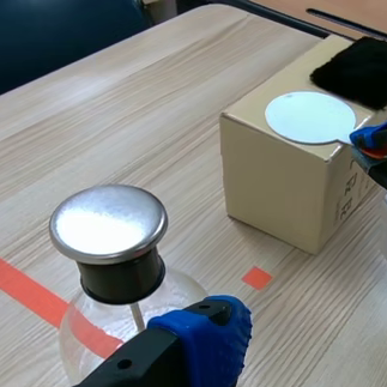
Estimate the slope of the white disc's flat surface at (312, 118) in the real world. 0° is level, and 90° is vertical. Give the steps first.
Normal (right, down, forward): x=-0.12, y=-0.74, z=-0.66
Up: x=-0.11, y=-0.76, z=-0.64
Result: 2 degrees

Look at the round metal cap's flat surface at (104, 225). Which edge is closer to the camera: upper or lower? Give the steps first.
Normal (right, down, forward): x=-0.05, y=-0.75, z=-0.66
Result: Lower

